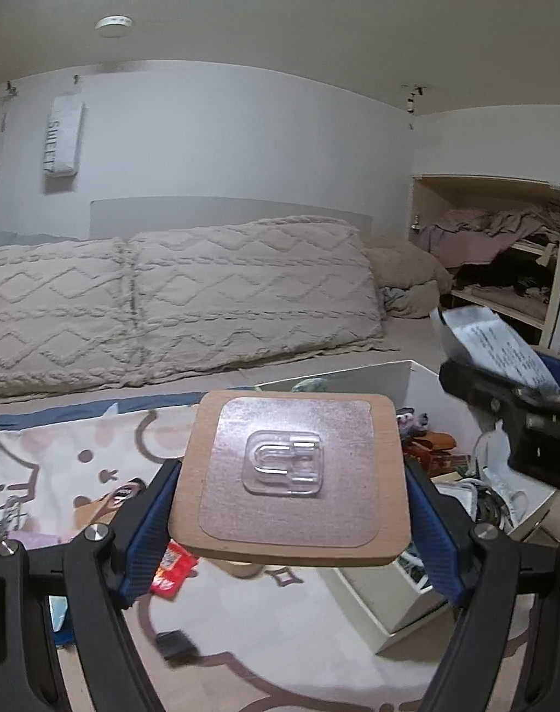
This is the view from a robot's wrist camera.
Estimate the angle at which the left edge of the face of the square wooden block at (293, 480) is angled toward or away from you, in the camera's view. 0 deg.
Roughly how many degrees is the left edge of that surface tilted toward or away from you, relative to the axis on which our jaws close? 2 deg away from me.
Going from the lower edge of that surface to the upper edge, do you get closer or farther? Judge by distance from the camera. Farther.
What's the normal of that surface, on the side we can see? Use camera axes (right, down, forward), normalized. (-0.04, -0.69, -0.72)
